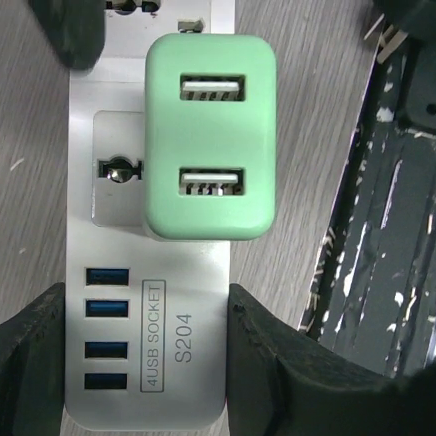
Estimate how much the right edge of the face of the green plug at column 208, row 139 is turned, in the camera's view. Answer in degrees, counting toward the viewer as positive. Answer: -8
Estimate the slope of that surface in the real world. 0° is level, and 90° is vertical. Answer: 5°
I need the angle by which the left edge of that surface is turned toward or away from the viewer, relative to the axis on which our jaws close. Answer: 1° toward the viewer
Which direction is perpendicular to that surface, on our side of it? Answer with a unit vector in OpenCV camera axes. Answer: [0.17, -0.04, -0.99]
